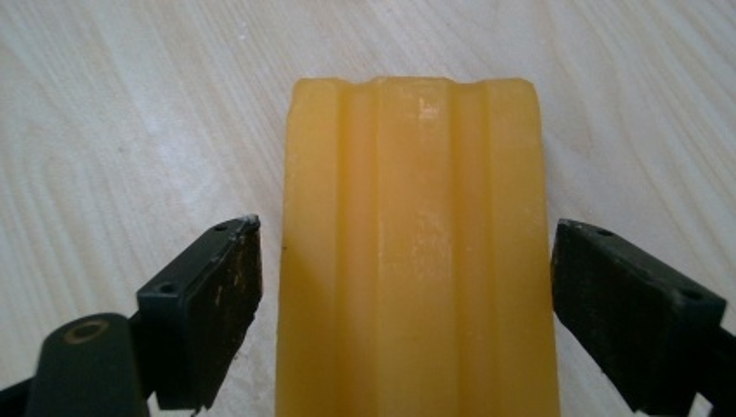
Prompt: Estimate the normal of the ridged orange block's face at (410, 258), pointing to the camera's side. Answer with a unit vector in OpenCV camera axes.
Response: x=0.02, y=-0.14, z=-0.99

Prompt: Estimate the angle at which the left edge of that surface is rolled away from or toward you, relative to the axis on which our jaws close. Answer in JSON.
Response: {"direction": "toward", "degrees": 1}

